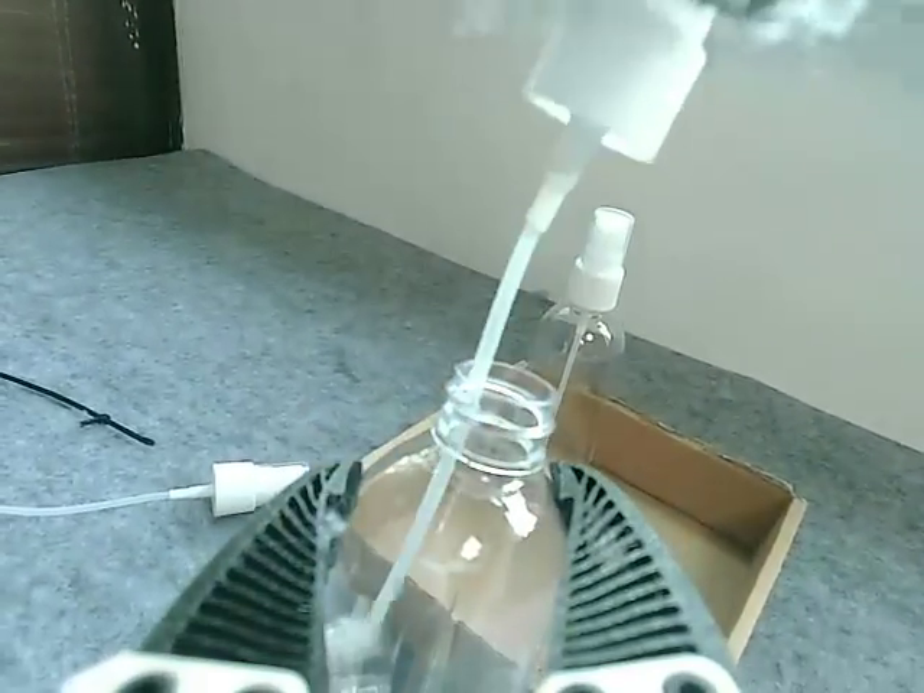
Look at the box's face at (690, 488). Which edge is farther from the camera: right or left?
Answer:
The left edge
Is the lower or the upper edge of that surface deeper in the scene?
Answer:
The lower edge
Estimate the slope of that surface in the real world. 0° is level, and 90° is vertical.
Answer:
86°
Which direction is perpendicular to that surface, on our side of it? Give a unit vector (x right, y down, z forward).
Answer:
x=-0.62, y=0.28, z=-0.74
